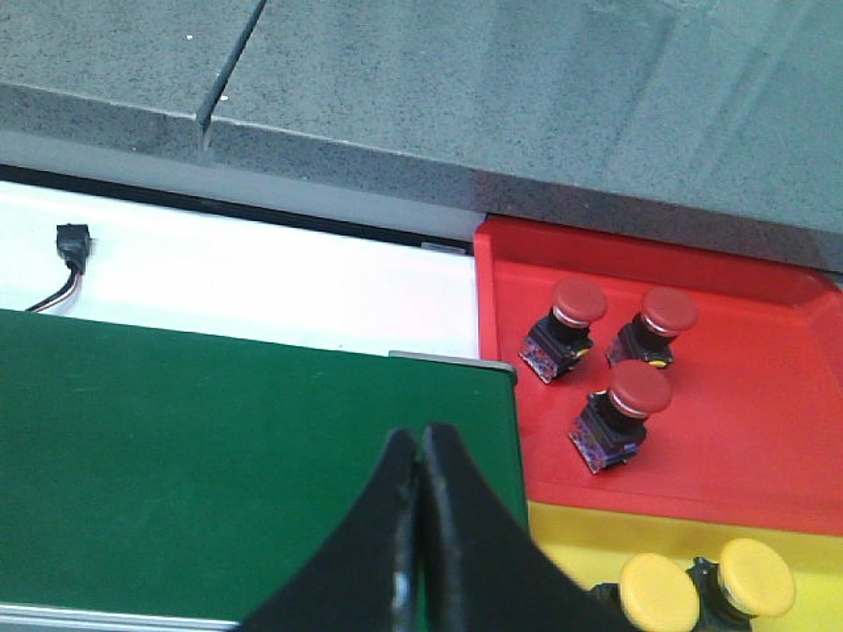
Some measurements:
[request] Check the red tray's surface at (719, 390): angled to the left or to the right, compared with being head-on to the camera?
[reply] to the right
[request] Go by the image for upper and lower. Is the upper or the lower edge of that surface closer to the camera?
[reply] the lower edge
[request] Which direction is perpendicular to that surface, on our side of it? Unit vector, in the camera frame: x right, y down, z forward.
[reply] [0.19, -0.66, -0.73]
